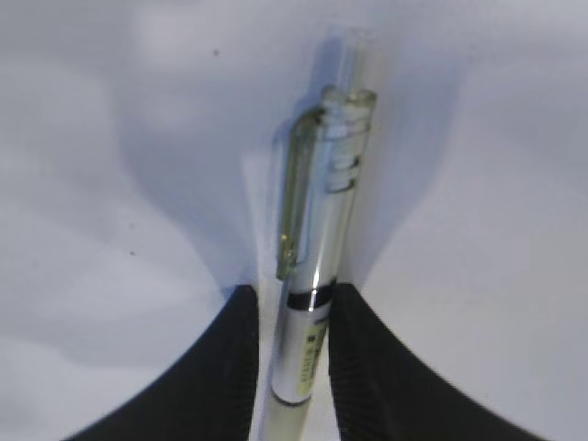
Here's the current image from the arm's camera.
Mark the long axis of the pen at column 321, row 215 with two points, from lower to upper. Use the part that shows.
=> column 287, row 404 and column 355, row 31
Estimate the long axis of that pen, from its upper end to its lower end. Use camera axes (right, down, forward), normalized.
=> (-0.14, 0.89, 0.44)
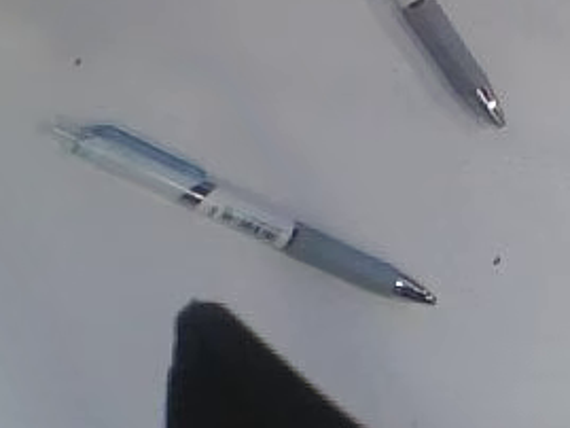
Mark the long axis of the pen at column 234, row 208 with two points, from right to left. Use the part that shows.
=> column 433, row 305 and column 56, row 122
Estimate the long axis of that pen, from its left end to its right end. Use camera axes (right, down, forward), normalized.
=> (0.88, 0.43, 0.21)
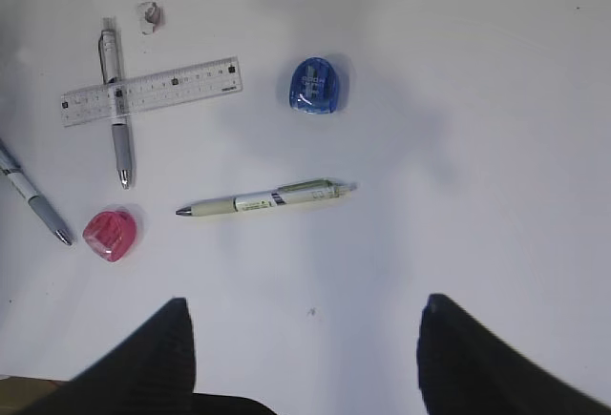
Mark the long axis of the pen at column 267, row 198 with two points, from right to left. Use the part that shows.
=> column 355, row 183 and column 176, row 213
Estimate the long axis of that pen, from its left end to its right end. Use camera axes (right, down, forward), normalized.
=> (0.96, -0.16, -0.22)
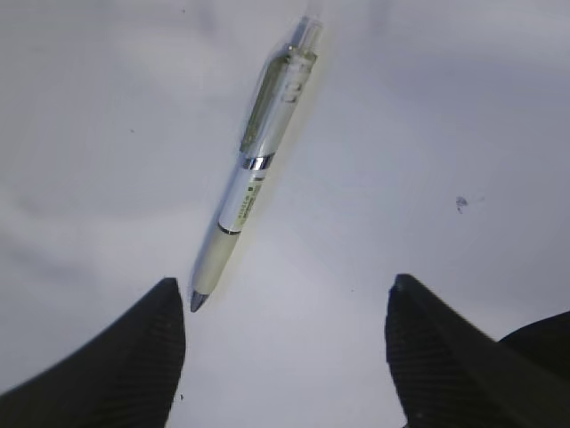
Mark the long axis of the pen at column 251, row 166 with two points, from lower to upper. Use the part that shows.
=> column 194, row 312 and column 309, row 16
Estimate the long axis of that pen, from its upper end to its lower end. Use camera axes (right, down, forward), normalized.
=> (-0.37, 0.82, 0.45)
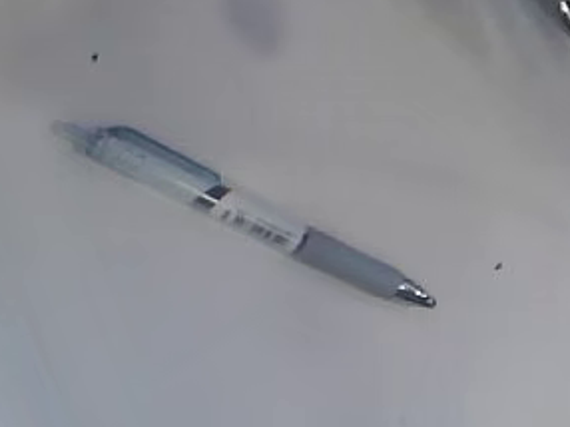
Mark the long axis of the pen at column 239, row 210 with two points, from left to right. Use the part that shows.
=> column 59, row 117 and column 432, row 309
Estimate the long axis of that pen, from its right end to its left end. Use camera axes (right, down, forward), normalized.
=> (-0.86, -0.47, -0.19)
